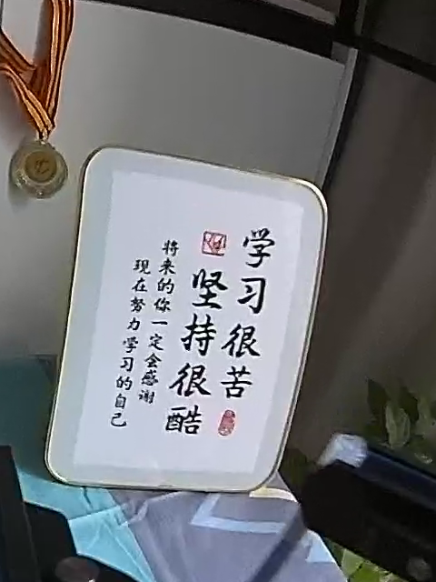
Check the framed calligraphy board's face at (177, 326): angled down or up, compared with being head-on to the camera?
down
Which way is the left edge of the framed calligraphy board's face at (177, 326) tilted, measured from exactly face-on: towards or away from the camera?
towards the camera
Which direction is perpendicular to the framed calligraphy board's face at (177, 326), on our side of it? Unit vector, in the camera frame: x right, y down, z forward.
(0.39, 0.13, -0.91)
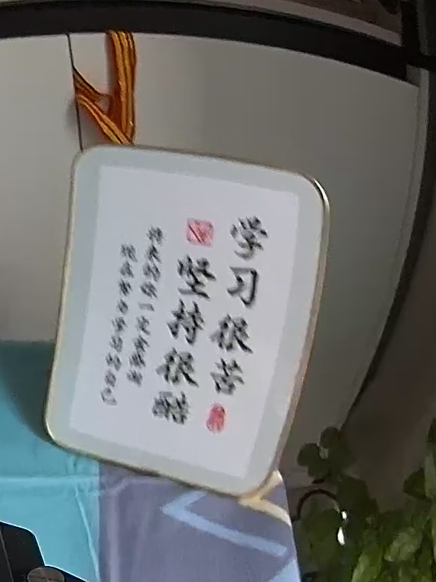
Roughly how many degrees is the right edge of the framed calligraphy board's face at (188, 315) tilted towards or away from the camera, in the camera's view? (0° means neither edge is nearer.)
3 degrees towards the camera
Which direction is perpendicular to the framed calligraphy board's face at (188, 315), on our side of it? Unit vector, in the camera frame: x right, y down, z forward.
(0.01, 0.07, -1.00)
